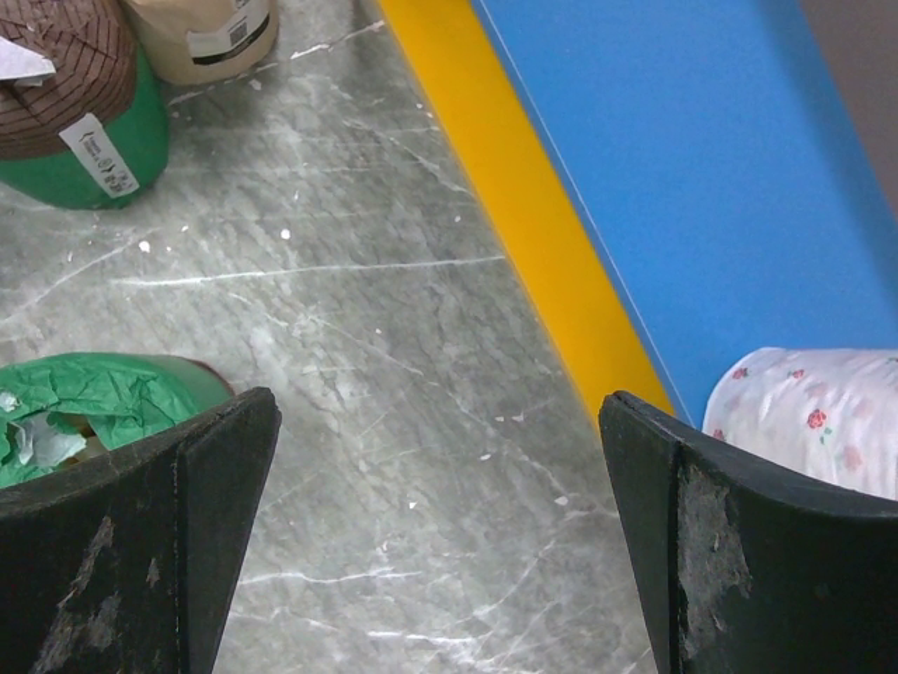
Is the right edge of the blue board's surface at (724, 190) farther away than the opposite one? Yes
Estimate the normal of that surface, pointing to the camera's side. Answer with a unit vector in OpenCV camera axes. [0.21, -0.02, -0.98]
